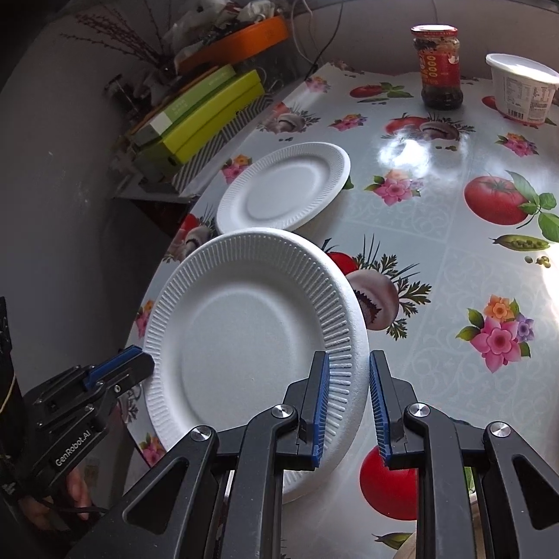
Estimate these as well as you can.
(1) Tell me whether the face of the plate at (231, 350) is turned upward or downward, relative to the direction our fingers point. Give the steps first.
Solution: Normal (right, down, forward): (-0.45, -0.33, -0.83)
Fingers: (0.24, -0.21, 0.95)
Result: up
